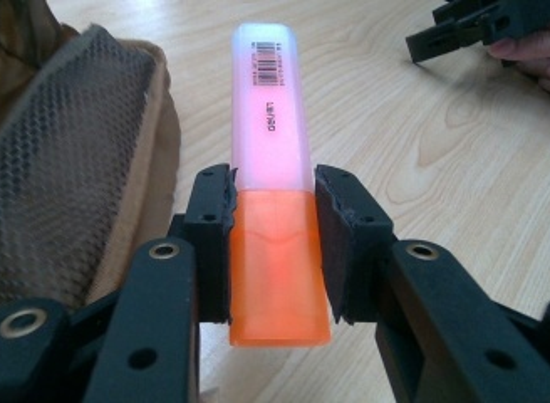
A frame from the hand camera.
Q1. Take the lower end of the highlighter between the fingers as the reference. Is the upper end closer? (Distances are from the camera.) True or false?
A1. False.

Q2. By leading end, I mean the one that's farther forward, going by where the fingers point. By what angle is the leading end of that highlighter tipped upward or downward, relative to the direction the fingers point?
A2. Up by 44 degrees.

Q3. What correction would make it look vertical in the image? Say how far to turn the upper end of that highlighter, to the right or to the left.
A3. Turn it right by 3 degrees.

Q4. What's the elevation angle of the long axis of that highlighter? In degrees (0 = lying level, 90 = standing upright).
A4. 10 degrees.

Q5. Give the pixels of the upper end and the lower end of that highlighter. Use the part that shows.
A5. (264, 22) and (280, 346)

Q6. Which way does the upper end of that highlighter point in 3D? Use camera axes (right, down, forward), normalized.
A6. x=-0.04, y=-0.88, z=0.48

